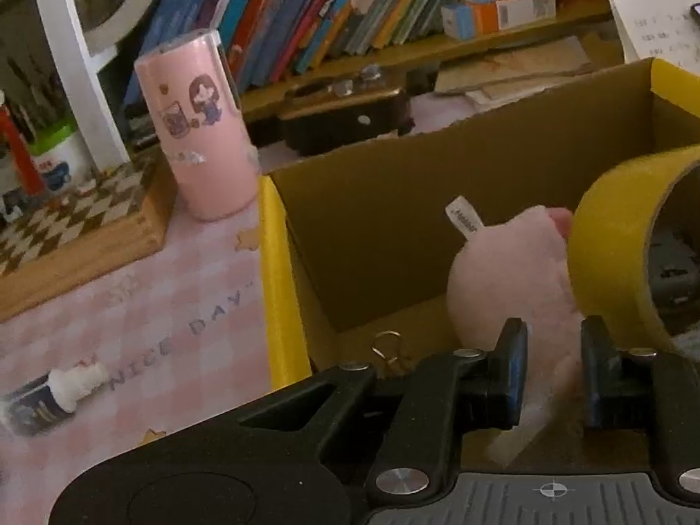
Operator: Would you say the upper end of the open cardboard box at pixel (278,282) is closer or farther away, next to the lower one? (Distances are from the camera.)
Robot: Farther away
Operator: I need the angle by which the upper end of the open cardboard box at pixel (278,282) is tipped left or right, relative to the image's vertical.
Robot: Left by 7°
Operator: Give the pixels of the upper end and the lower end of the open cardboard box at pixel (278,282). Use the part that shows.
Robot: (269,176) and (295,387)
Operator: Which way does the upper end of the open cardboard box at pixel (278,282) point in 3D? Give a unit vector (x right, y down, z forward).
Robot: (-0.18, -0.59, 0.79)
